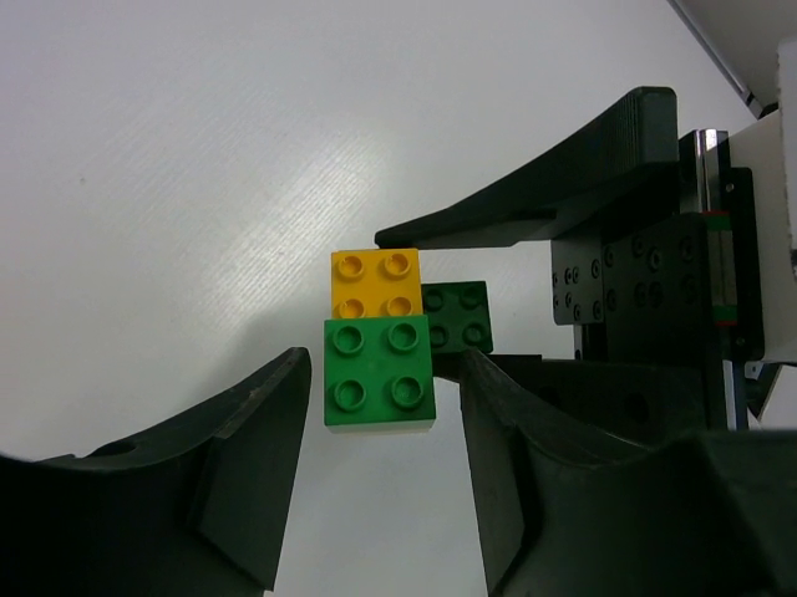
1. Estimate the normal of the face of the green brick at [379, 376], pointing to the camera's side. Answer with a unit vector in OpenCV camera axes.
(0.06, -0.32, -0.95)
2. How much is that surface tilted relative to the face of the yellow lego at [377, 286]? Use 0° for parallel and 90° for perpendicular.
2 degrees
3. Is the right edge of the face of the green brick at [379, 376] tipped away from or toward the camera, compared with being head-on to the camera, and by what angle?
Away by 1 degree
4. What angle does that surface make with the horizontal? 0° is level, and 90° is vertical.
23 degrees
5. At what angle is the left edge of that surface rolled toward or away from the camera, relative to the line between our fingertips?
Toward by 4 degrees
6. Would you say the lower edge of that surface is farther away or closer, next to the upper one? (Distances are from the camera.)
Closer
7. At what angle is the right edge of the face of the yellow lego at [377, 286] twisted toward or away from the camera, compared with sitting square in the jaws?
Away by 3 degrees
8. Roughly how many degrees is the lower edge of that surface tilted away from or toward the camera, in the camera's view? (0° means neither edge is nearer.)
Toward by 20 degrees
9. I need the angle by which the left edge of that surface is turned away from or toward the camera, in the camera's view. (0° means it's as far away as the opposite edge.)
0 degrees
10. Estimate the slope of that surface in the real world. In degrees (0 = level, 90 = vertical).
24 degrees
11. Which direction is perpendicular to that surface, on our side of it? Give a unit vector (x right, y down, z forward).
(0.04, -0.33, -0.94)
